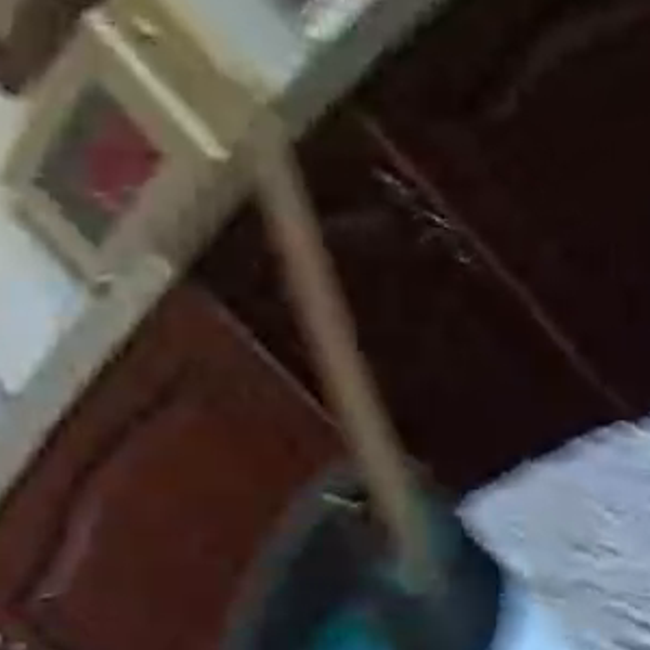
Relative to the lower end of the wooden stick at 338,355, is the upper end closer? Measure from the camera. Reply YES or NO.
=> NO
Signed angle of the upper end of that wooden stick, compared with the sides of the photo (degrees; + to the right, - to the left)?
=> -21
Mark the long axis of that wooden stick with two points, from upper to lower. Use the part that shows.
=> 256,121 and 436,587
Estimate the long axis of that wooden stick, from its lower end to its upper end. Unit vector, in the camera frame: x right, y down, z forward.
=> (-0.41, -0.89, 0.20)
